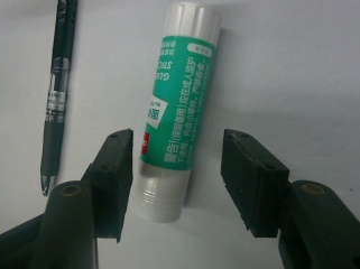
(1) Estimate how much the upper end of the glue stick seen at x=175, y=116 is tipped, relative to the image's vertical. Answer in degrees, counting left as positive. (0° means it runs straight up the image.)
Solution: -12
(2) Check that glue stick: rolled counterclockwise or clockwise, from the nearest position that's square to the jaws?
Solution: Clockwise.
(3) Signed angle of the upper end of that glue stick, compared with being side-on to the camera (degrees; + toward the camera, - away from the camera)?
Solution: 2
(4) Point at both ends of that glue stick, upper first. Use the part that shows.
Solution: x=199, y=4 and x=152, y=220
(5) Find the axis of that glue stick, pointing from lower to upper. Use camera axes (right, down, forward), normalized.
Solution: x=0.22, y=-0.97, z=-0.09
